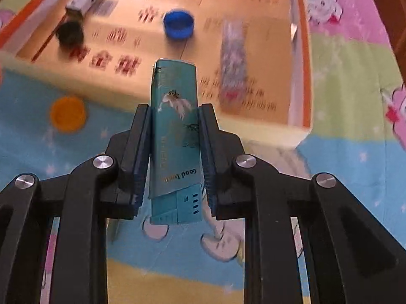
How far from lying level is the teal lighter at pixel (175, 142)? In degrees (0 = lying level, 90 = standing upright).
8°

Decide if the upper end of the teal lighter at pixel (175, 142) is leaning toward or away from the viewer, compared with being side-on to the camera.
away from the viewer

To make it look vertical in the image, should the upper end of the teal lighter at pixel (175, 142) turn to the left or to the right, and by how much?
turn it 1° to the right

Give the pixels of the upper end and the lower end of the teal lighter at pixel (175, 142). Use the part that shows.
(174, 58) and (176, 225)

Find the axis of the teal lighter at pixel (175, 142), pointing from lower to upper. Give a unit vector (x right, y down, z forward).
x=-0.06, y=-0.98, z=0.20

